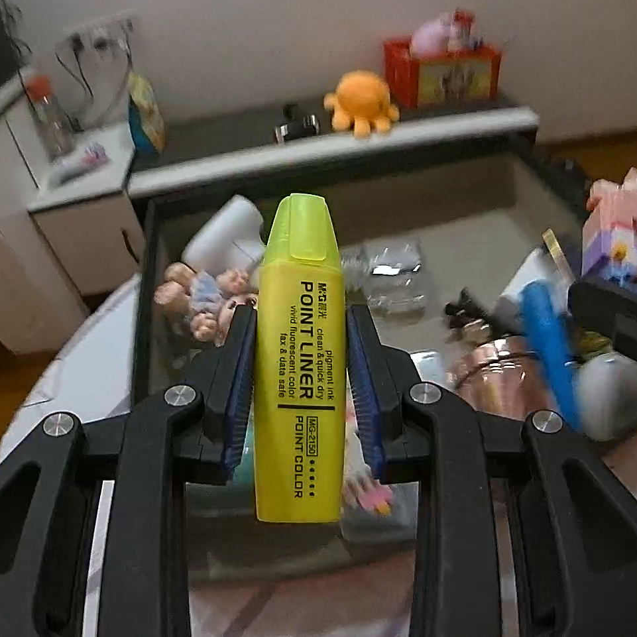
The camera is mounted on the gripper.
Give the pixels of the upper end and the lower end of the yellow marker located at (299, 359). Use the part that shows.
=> (303, 193) and (296, 522)
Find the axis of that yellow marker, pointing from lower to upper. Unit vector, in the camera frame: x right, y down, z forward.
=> x=0.00, y=-0.96, z=0.27
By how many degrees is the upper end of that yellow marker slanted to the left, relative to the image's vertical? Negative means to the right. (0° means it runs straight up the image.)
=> -1
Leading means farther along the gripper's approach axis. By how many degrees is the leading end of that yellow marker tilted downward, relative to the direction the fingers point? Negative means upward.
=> -44
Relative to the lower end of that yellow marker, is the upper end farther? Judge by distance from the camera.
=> yes
